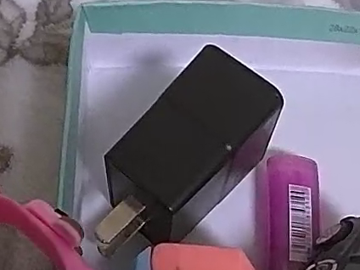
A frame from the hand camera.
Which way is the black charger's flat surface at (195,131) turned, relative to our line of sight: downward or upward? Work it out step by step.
Normal (right, down, forward): (0.04, -0.47, -0.88)
Result: Upward.
